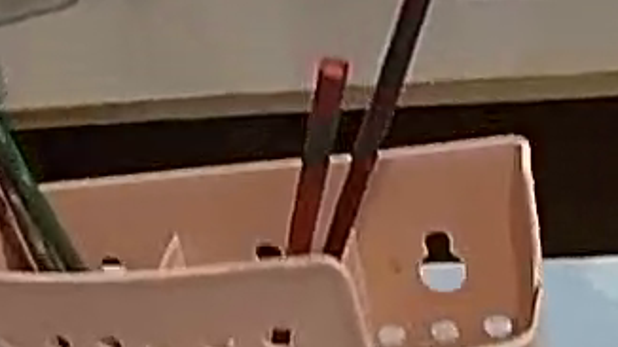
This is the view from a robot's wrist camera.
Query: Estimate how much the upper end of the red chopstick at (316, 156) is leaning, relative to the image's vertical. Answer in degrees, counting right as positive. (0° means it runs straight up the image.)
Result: 11
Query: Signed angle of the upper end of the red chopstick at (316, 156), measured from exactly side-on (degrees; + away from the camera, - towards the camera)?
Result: -36
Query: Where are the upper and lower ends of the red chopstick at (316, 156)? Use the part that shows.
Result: (336, 57) and (297, 255)
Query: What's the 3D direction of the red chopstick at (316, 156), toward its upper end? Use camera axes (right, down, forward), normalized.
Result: [0.15, -0.79, -0.59]
